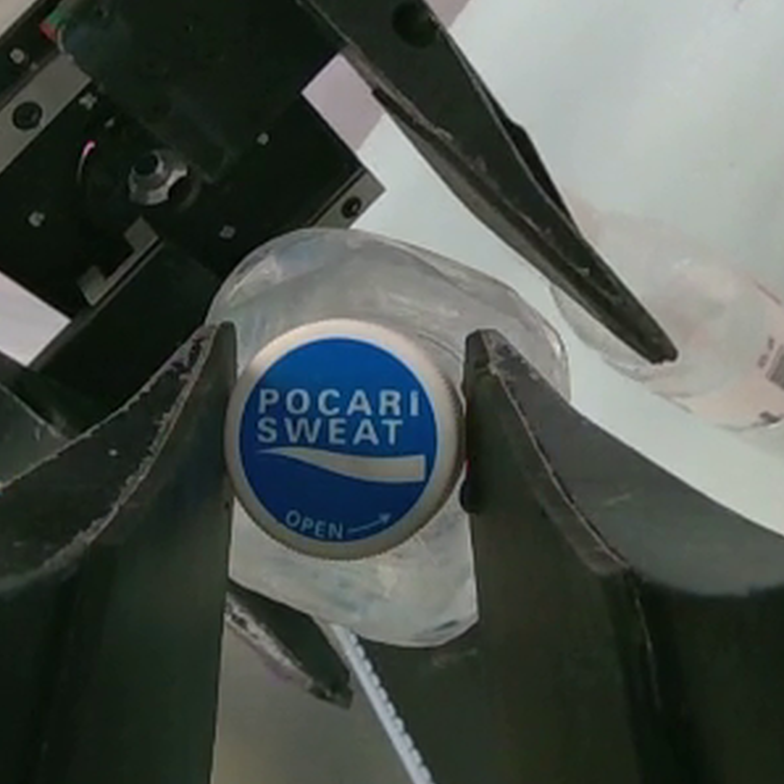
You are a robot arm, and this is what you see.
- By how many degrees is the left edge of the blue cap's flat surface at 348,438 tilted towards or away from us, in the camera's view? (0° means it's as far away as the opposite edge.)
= Away by 7 degrees
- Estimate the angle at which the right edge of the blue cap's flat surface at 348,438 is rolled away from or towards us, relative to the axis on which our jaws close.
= Towards by 5 degrees
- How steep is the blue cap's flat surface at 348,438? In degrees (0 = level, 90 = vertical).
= 40 degrees
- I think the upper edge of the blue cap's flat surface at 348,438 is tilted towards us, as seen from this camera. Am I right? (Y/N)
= N
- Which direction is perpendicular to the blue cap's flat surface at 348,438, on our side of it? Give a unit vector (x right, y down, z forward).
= x=-0.07, y=-0.19, z=-0.98
